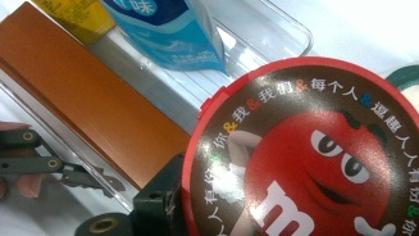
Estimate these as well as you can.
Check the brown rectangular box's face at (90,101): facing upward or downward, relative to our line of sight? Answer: upward
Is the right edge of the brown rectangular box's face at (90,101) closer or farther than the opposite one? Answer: closer
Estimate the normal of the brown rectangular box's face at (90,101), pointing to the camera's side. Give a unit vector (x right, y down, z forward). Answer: [-0.20, -0.32, -0.93]
